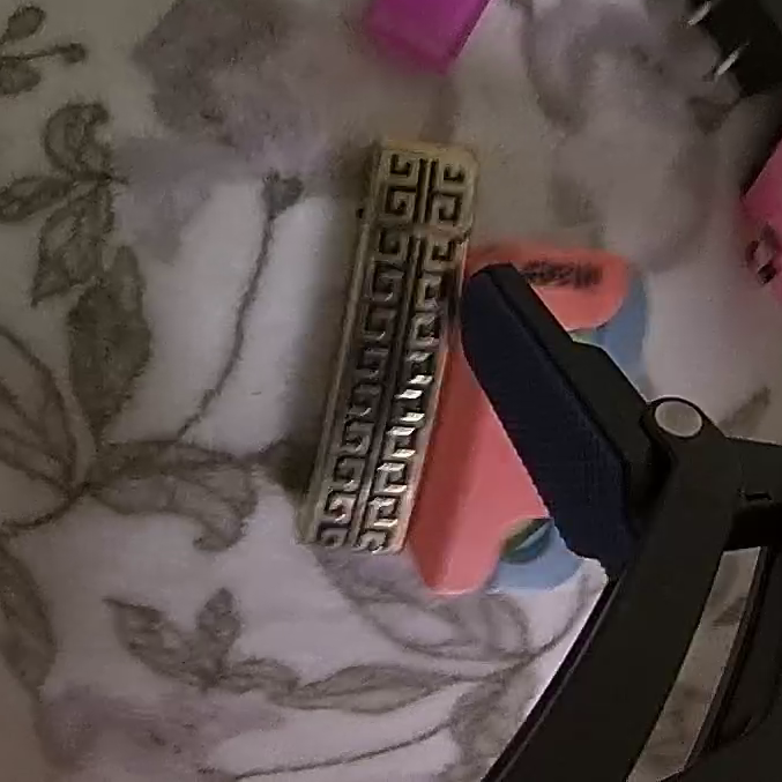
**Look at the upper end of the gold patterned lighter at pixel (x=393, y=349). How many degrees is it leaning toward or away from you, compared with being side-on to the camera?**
toward by 7 deg

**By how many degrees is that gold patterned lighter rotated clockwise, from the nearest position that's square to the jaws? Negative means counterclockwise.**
13

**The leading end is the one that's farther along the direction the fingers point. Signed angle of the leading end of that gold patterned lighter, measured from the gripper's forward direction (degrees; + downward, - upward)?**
-62

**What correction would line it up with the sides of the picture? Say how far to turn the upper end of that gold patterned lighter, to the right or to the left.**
turn it left by 12 deg

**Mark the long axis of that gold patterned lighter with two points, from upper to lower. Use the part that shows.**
(x=430, y=143) and (x=341, y=550)

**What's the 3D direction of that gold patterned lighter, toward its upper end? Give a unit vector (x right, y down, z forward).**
x=0.20, y=-0.97, z=-0.16

